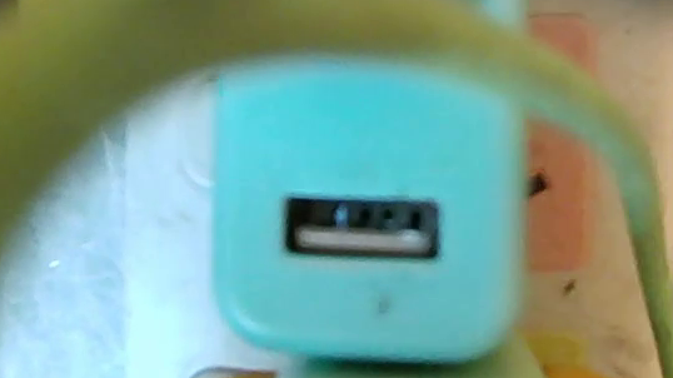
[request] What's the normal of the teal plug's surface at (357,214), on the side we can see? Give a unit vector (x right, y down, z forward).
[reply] [-0.14, -0.03, -0.99]
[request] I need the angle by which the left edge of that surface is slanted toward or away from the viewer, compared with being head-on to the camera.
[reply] away by 6°
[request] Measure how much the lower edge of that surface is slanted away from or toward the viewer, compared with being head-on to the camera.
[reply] 0°
